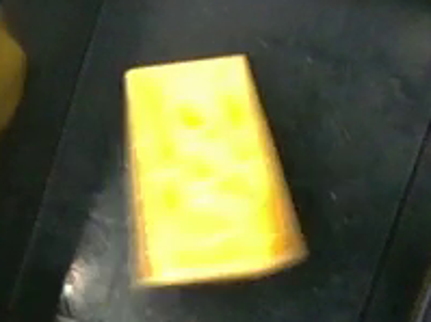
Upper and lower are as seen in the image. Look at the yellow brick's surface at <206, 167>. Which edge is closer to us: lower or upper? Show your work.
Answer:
Normal (right, down, forward): [-0.02, -0.33, -0.95]
Result: lower
